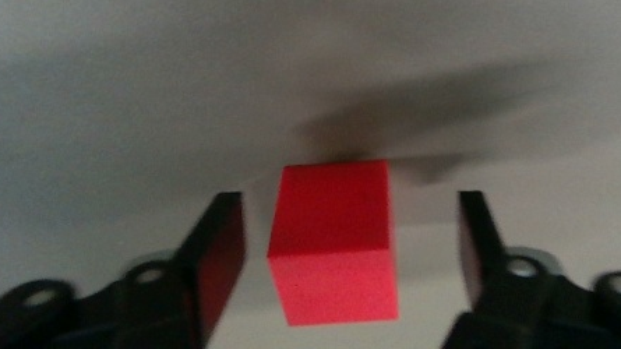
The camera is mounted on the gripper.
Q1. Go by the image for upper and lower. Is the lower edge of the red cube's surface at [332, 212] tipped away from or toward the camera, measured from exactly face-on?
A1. Toward the camera

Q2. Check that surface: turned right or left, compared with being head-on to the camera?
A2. Left

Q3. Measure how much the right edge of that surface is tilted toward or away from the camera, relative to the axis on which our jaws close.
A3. Toward the camera by 6°

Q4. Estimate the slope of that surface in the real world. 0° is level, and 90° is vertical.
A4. 87°

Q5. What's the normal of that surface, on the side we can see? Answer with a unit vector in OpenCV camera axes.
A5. [-0.19, -0.64, -0.74]

